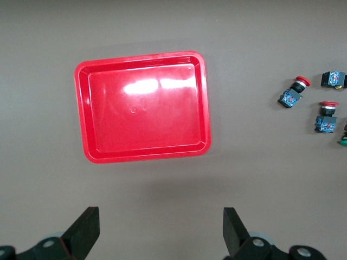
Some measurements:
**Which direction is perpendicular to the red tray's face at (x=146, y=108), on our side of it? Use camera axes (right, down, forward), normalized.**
(-0.03, 0.08, -1.00)

